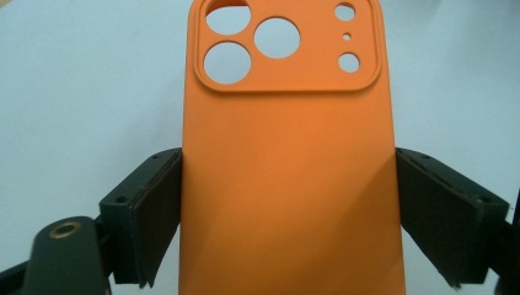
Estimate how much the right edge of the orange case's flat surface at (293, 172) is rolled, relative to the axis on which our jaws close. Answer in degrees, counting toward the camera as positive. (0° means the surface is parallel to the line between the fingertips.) 0
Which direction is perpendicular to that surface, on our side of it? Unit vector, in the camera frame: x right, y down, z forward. x=0.00, y=-0.13, z=-0.99
